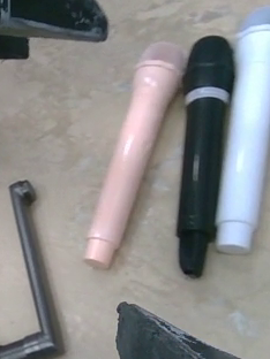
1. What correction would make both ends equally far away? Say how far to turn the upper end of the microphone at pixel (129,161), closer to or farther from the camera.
Turn it closer to the camera by 25°
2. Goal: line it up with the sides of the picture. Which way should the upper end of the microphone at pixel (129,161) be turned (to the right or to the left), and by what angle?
Turn it left by 19°
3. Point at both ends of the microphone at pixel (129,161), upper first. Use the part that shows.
(169,43) and (94,267)
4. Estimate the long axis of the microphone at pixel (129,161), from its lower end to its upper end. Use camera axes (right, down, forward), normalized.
(0.27, -0.88, 0.38)
